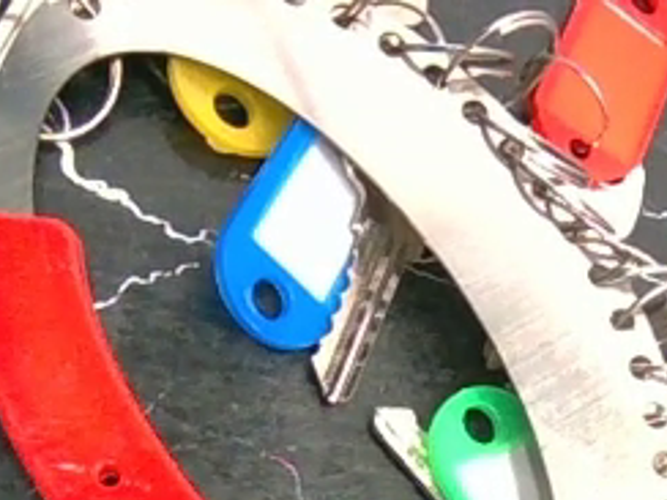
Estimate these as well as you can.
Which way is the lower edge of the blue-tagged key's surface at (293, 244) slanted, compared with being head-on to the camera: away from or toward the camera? Toward.
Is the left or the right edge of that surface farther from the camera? Right.
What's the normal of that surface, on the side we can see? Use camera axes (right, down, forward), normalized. (0.53, -0.22, -0.82)
